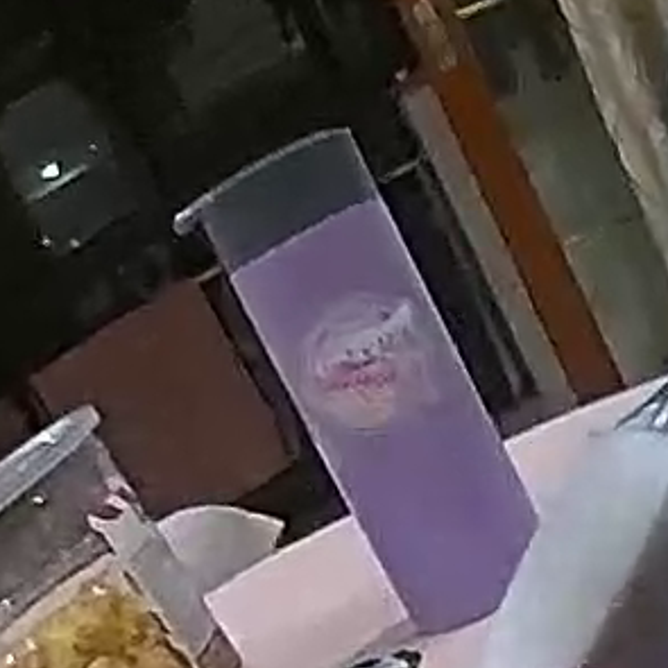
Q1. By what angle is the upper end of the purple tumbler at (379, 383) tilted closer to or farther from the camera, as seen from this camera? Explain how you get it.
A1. Ends: upper (278, 152); lower (487, 616)
Axis, lower to upper (right, down, forward): (-0.43, -0.90, 0.00)
Result: 3° closer.

